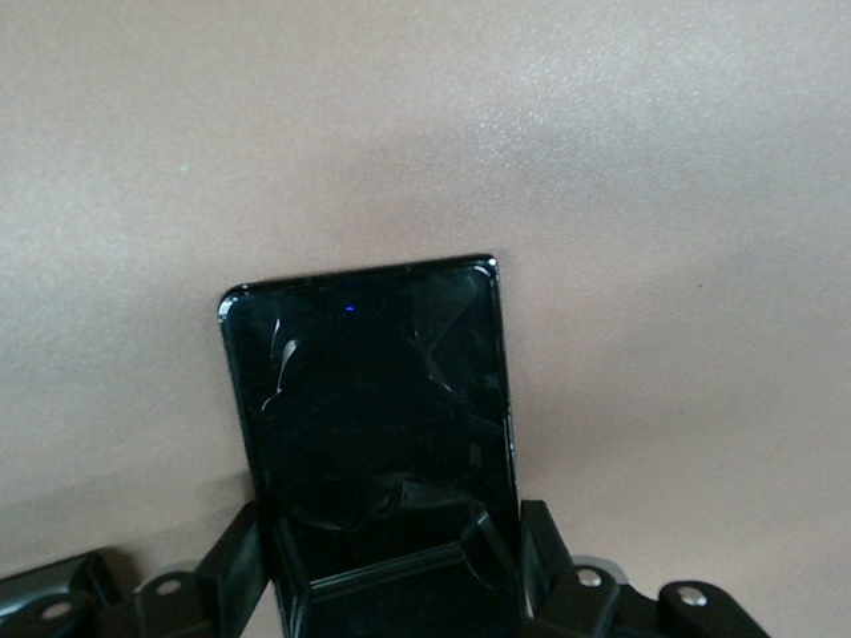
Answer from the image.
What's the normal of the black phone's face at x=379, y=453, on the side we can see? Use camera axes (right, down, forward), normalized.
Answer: [0.13, 0.14, -0.98]
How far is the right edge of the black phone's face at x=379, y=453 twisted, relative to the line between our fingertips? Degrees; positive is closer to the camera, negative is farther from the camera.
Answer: -8
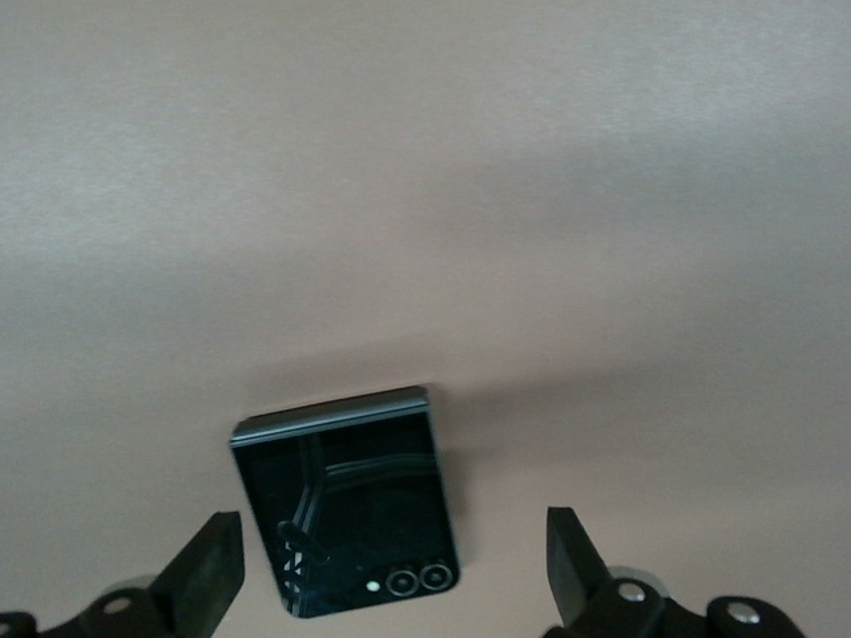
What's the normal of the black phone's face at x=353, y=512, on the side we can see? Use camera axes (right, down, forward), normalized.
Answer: [0.09, 0.24, -0.97]
